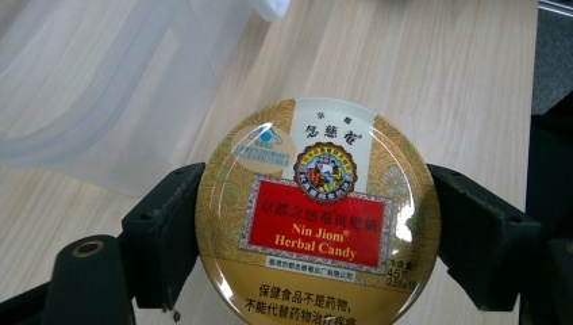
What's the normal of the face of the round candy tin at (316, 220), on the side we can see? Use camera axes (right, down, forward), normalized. (-0.01, -0.18, -0.98)
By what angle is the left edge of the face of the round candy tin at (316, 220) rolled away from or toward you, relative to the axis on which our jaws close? away by 1 deg
